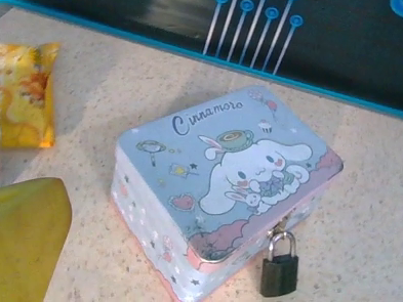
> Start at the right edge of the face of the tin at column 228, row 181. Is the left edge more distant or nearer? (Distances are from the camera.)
nearer
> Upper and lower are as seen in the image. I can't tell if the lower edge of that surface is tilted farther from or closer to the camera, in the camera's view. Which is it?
closer to the camera
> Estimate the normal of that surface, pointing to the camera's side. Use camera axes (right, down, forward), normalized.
x=0.23, y=-0.64, z=-0.74
